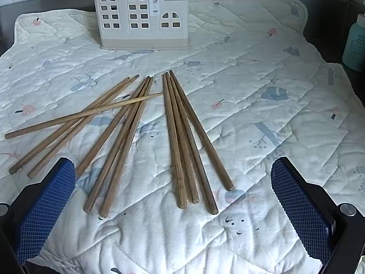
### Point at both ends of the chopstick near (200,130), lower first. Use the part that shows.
(230,190) and (170,70)

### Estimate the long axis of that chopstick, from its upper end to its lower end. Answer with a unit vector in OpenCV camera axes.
x=0.29, y=0.69, z=-0.66

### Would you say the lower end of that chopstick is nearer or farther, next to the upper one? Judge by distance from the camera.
nearer

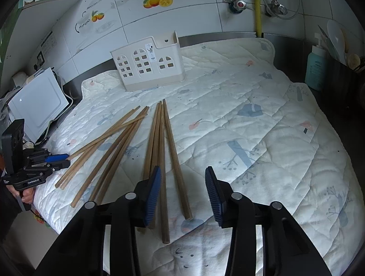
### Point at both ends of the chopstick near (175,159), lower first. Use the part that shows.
(188,219) and (163,99)

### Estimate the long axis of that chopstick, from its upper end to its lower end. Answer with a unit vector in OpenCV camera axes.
x=0.20, y=0.67, z=-0.72

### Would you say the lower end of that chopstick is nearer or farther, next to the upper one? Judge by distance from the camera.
nearer

